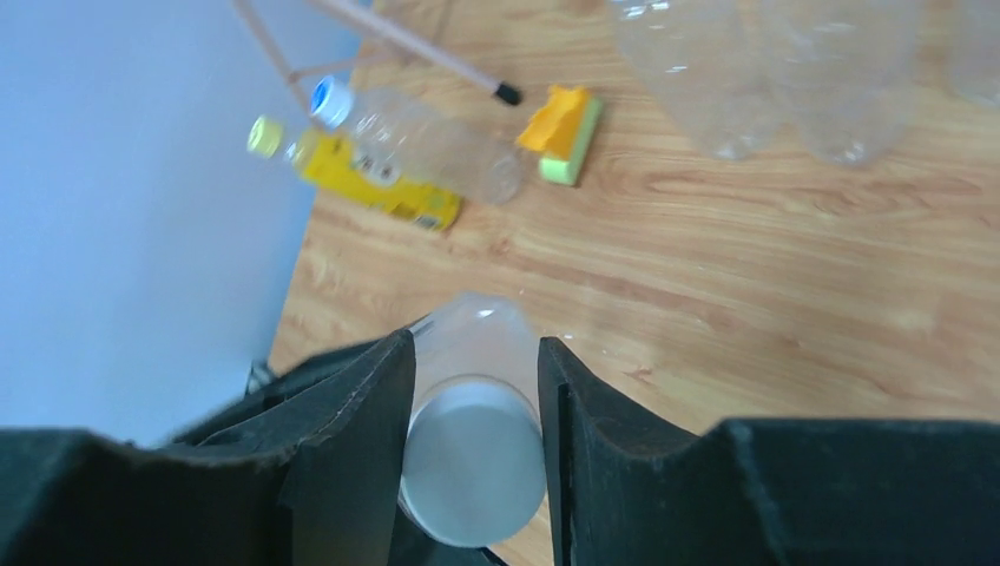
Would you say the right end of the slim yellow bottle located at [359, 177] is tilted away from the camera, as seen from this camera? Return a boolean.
true
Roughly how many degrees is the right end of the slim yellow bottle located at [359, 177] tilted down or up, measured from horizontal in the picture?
23 deg down
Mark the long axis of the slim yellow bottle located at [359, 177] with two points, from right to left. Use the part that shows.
[456, 218] and [251, 130]
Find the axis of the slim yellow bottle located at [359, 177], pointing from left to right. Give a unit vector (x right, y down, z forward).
[0.73, 0.26, 0.63]
